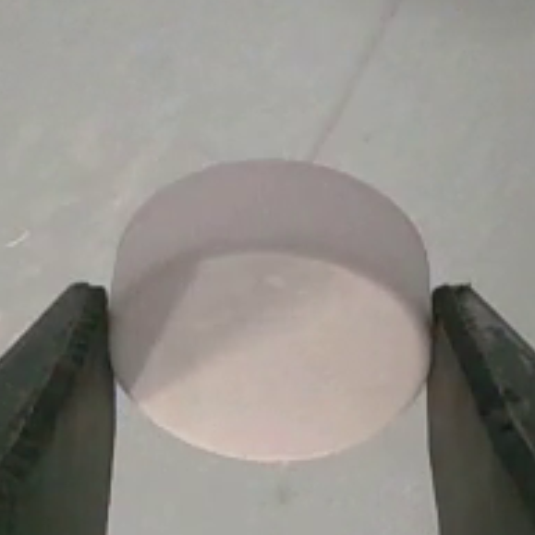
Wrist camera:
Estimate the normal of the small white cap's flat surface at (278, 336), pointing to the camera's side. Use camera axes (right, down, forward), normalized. x=-0.03, y=0.59, z=-0.81
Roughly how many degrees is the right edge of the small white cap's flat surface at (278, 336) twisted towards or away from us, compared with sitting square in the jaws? 1° towards us
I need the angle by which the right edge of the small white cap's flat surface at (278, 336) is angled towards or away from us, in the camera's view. 2° towards us
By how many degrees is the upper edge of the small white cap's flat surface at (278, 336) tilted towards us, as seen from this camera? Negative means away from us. 39
